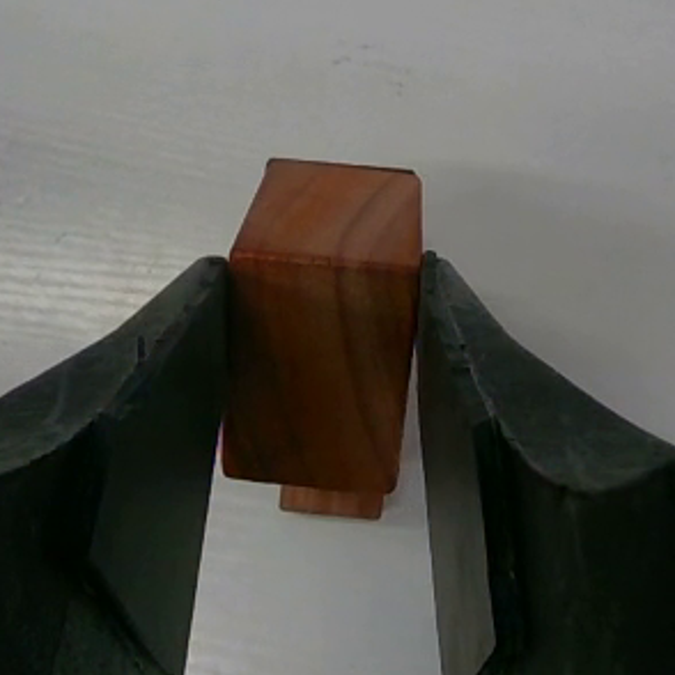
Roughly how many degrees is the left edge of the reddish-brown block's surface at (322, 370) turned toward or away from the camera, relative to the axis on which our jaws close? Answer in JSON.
{"direction": "away", "degrees": 3}
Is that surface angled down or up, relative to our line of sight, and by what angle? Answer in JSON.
{"direction": "down", "degrees": 35}
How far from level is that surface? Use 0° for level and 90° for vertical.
40°
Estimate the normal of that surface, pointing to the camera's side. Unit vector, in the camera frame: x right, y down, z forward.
x=-0.08, y=0.54, z=-0.84
